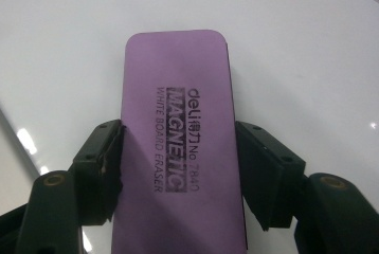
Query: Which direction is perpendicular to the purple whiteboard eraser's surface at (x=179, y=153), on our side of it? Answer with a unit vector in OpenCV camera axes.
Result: x=0.06, y=-0.28, z=-0.96
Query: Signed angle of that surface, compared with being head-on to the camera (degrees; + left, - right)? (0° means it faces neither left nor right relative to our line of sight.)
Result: -1
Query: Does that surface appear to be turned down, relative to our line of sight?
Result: No
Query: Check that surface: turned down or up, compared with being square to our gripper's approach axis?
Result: Up
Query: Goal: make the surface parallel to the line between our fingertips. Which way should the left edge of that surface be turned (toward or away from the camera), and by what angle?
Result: Turn it 5 deg toward the camera
